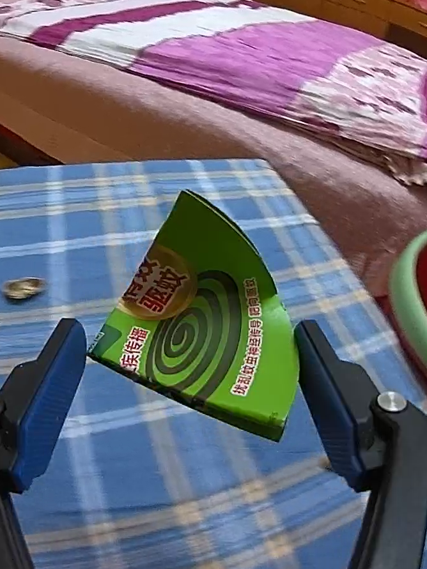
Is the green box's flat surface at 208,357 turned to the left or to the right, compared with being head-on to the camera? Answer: left
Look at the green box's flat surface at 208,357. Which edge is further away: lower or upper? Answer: upper
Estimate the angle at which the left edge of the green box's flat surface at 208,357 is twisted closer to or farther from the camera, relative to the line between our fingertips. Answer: farther by 12 deg
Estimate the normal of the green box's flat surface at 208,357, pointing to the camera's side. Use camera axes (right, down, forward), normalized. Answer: (-0.16, -0.59, -0.80)
